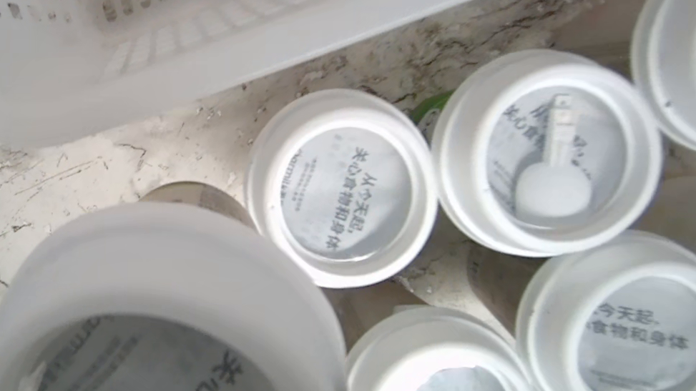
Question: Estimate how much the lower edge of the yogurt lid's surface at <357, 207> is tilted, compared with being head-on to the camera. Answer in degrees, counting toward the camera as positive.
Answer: -12

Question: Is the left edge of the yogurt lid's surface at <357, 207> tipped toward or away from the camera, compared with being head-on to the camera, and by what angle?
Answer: 13 deg toward

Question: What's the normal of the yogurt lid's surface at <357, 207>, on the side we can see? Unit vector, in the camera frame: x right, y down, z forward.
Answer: [0.21, 0.19, -0.96]

